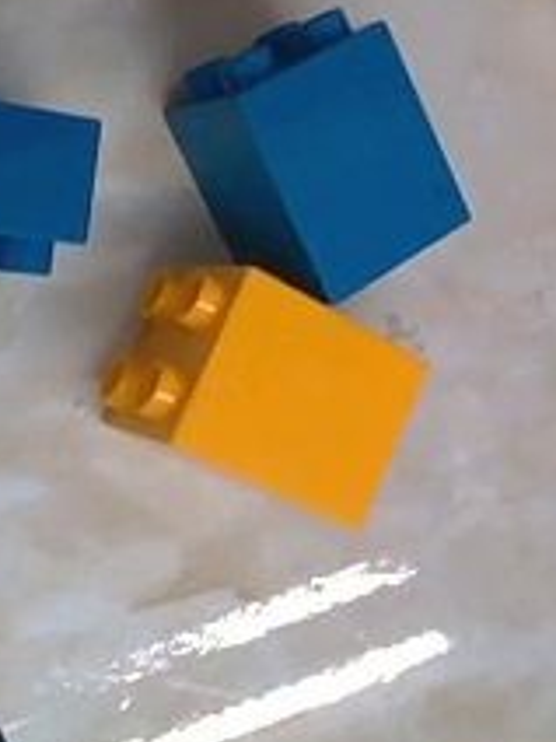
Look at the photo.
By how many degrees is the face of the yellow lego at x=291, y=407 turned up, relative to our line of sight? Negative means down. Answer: -8
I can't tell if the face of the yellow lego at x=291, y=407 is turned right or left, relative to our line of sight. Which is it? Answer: right
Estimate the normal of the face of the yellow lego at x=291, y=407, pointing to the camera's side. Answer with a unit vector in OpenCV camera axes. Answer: [0.43, 0.09, -0.90]
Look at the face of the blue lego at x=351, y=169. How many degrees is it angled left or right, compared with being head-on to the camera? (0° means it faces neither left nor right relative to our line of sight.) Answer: 29° right
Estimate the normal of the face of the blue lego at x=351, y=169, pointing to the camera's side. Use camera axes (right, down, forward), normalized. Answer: [0.44, 0.08, -0.90]
